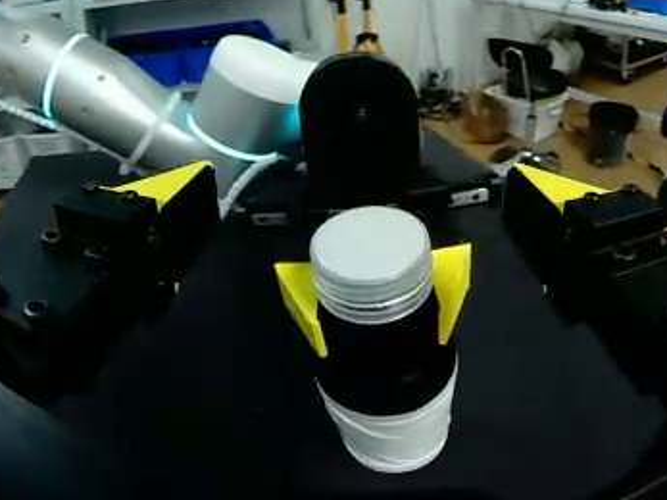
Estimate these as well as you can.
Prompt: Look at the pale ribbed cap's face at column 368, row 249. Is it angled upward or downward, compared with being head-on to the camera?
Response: Up.

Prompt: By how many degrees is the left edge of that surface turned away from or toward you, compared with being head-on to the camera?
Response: 7° away.

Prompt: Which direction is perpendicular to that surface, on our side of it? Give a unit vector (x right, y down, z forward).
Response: [-0.14, -0.65, -0.75]

